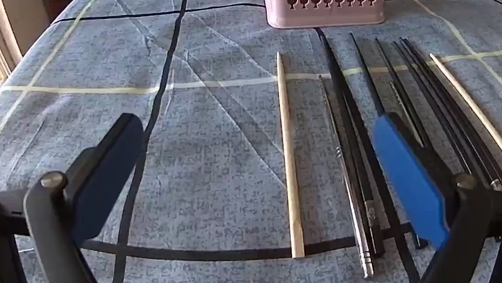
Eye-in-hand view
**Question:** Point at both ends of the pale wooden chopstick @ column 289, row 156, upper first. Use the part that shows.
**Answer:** column 278, row 52 and column 298, row 257

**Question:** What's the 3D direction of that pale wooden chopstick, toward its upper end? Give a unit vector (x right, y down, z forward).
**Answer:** [0.01, -0.78, 0.62]

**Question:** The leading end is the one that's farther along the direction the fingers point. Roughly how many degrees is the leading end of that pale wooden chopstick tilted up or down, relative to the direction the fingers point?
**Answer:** Up by 15 degrees

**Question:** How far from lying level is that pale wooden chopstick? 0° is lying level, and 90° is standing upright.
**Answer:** 0 degrees

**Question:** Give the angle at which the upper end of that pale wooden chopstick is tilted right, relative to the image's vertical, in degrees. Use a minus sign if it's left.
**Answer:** -6

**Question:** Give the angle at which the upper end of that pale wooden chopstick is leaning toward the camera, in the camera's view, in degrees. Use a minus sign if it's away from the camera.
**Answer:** -40

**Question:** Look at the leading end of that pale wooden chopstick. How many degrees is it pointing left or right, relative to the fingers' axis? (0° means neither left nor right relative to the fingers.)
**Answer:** 0 degrees

